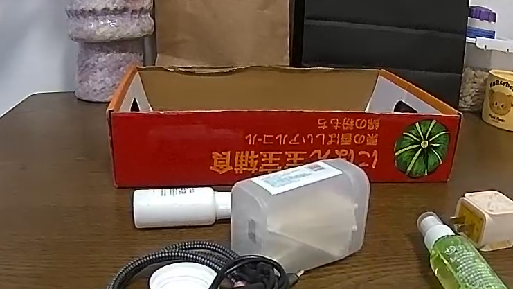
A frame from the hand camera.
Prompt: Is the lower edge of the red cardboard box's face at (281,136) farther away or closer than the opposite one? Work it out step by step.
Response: Normal (right, down, forward): (0.13, 0.38, -0.92)
Result: Farther away.

